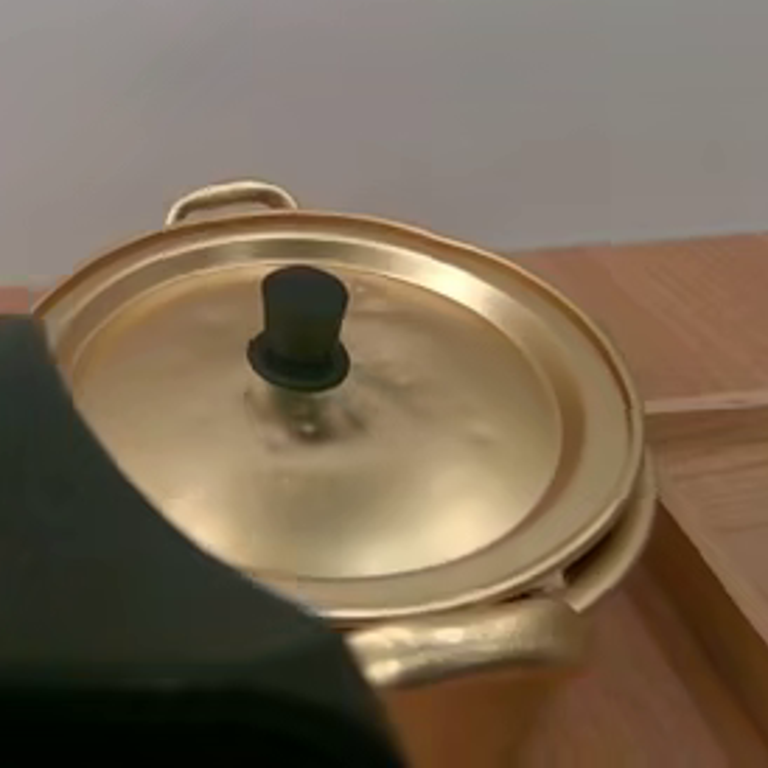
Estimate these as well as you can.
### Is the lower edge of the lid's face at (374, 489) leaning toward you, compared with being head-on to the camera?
Yep.

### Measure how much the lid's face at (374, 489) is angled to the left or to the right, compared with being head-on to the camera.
To the right by 5°.

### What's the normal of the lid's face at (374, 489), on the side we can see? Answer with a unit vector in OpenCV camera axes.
[0.05, -0.82, -0.57]

